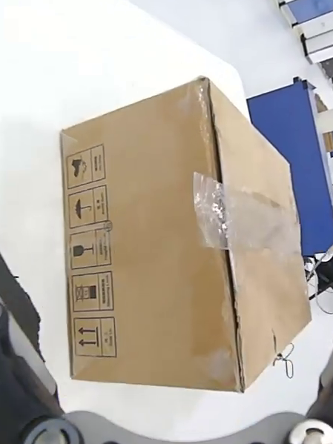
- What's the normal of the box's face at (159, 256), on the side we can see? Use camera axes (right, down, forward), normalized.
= [-0.46, -0.08, -0.88]
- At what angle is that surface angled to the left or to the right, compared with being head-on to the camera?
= 29 degrees left
